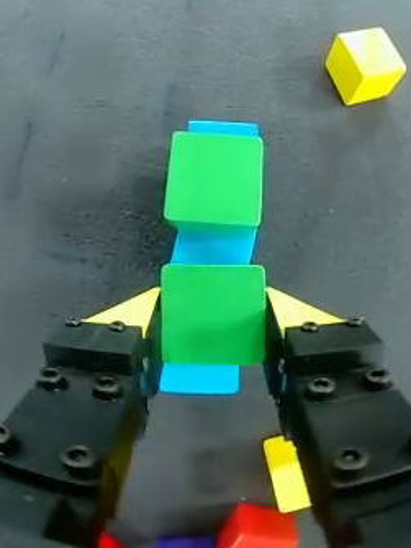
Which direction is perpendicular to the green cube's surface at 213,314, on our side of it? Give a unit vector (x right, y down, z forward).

(-0.03, -0.10, -0.99)

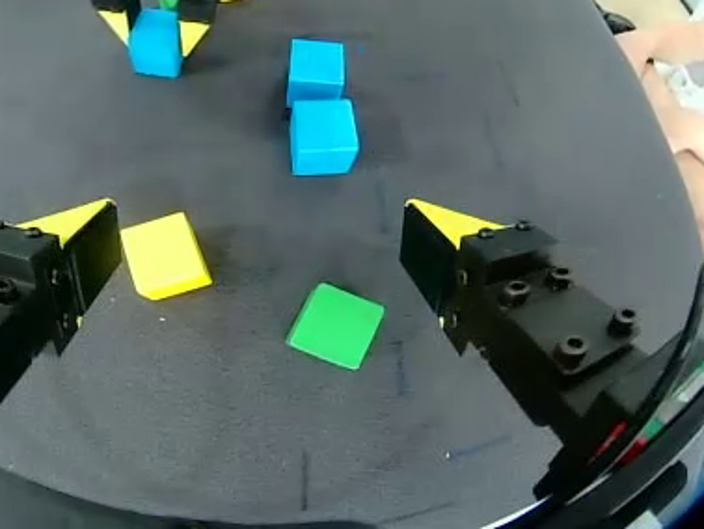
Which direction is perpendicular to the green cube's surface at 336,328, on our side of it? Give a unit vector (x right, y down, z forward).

(0.21, -0.20, -0.96)

